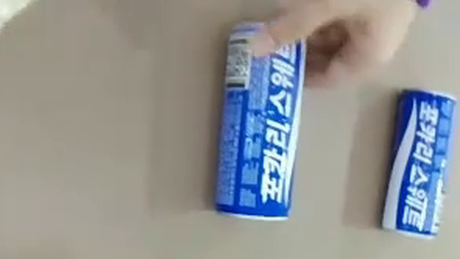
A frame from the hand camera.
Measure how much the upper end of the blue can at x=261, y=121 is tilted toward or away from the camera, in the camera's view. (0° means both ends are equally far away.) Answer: away from the camera by 6 degrees
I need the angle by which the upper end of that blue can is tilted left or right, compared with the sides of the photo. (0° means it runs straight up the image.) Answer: right by 6 degrees
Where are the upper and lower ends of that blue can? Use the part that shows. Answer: x=271, y=24 and x=251, y=218
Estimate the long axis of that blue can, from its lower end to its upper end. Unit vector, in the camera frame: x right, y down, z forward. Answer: [0.10, -0.99, 0.08]
